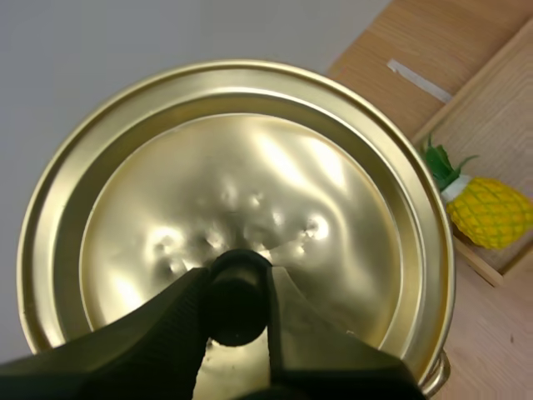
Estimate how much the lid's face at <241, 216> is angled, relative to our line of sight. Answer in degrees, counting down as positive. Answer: 7
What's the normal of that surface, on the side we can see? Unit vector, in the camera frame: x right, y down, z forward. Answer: x=-0.01, y=0.07, z=-1.00
